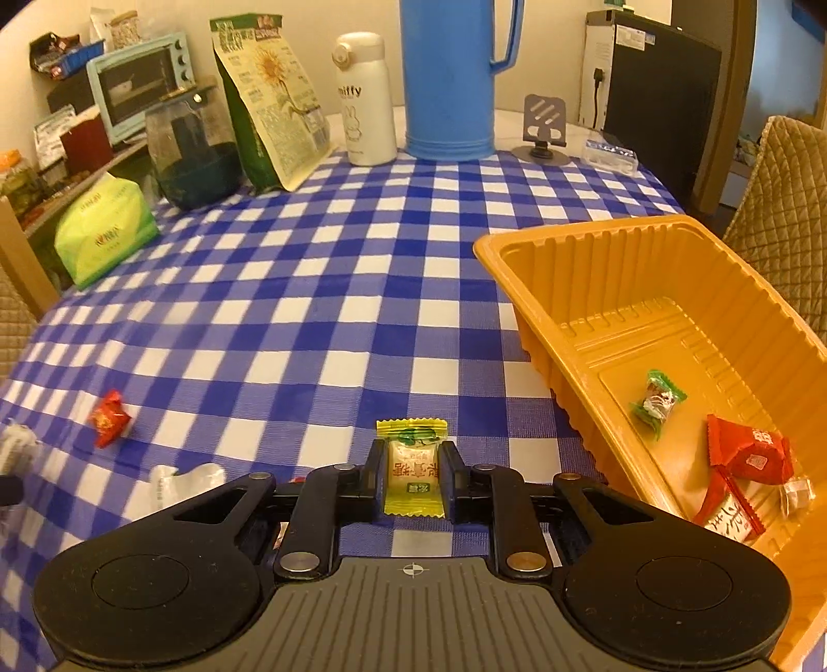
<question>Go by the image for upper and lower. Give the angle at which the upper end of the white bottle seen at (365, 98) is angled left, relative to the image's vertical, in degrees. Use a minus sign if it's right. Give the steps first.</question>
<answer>Ends: upper (357, 32); lower (373, 166)
Result: 7</answer>
